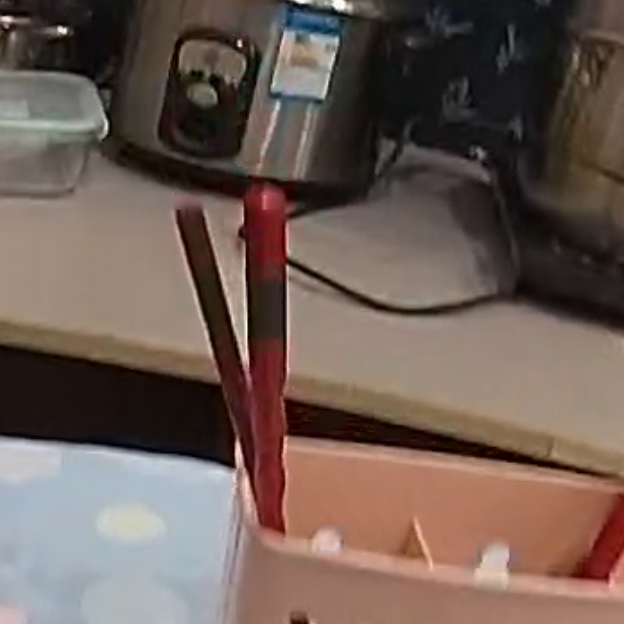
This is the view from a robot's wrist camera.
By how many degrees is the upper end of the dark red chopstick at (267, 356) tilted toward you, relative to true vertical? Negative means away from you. 18
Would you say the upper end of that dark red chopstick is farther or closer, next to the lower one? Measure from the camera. Closer.
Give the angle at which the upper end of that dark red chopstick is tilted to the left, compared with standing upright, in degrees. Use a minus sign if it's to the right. 10
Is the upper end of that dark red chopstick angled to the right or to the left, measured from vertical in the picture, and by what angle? 1 degree left.
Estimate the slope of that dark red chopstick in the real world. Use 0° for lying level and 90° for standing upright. 70 degrees.
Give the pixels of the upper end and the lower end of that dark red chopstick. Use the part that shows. (264, 183) and (272, 530)
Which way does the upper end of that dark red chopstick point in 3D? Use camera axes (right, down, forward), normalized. x=0.01, y=-0.79, z=-0.62
